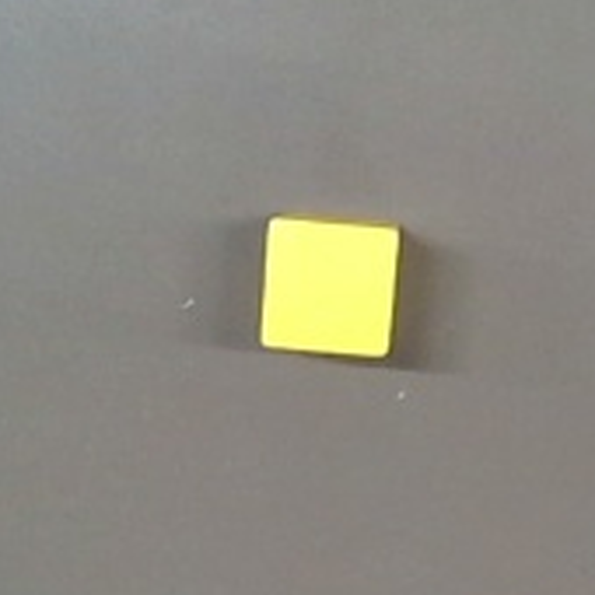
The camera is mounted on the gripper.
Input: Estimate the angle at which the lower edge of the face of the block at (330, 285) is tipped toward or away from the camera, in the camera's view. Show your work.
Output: Normal (right, down, forward): (-0.13, 0.03, -0.99)
Result: 1° away from the camera.
